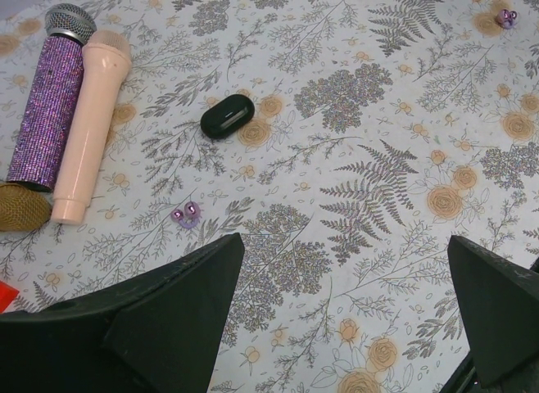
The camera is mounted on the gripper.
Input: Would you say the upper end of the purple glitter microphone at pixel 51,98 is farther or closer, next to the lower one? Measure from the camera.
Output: farther
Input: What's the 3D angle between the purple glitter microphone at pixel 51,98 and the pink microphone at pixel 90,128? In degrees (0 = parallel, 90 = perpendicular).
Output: 4°
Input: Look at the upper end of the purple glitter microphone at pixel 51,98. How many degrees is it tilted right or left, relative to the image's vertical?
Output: 13° right
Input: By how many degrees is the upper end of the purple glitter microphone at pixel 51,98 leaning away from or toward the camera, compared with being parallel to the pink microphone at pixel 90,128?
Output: 4° away from the camera
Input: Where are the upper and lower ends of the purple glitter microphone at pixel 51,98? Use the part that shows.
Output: 73,5 and 29,190
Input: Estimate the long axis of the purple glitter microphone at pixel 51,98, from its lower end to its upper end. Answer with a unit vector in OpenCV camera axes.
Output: x=0.01, y=-0.95, z=0.33
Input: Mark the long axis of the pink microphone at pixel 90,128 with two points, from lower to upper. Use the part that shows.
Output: 67,223 and 113,32
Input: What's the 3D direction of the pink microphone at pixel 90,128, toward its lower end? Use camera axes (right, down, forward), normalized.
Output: x=-0.07, y=0.95, z=-0.29
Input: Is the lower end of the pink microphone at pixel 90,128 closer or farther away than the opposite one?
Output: closer
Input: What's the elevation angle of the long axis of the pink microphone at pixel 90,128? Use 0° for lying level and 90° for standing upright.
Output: 5°
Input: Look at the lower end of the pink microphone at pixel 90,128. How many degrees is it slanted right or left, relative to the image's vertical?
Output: 14° left
